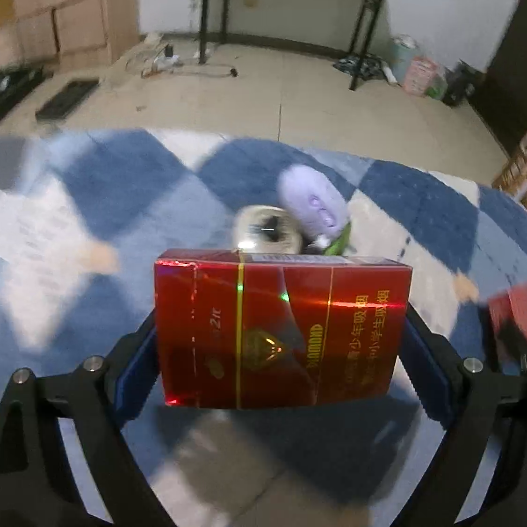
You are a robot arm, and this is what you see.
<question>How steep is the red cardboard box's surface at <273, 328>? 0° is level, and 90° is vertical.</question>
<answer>32°</answer>
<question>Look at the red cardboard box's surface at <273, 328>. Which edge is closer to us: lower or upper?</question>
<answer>upper</answer>
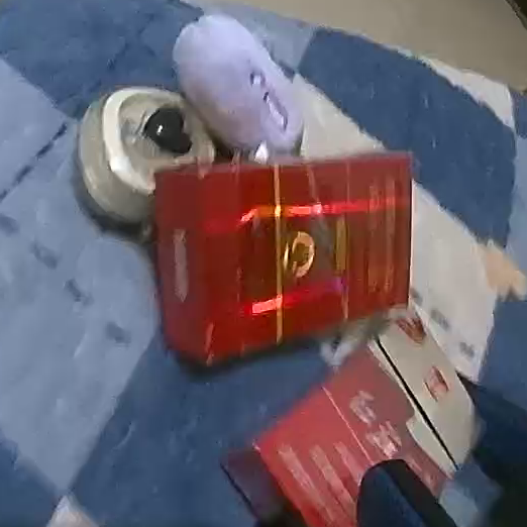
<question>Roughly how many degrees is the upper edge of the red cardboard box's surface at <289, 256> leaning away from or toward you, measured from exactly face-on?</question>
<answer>7° toward</answer>
